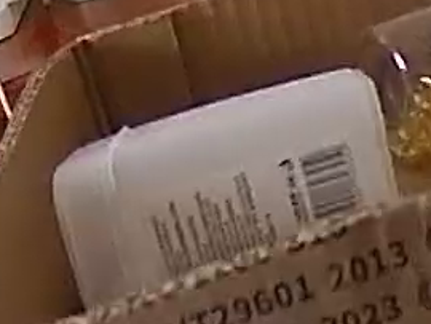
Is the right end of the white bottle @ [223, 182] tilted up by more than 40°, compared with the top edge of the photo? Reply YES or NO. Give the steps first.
Ends: right [385, 127]; left [64, 246]
Result: NO
